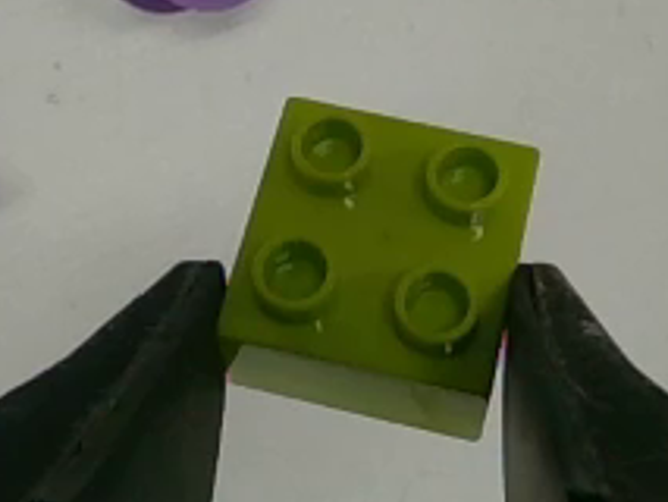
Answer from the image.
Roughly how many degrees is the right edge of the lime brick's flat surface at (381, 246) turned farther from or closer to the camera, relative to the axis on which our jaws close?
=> 1 degree farther
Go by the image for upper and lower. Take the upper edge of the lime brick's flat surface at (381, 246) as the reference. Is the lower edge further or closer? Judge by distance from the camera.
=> closer
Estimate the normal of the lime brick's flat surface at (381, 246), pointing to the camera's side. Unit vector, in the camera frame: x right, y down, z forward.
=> (-0.03, -0.37, -0.93)
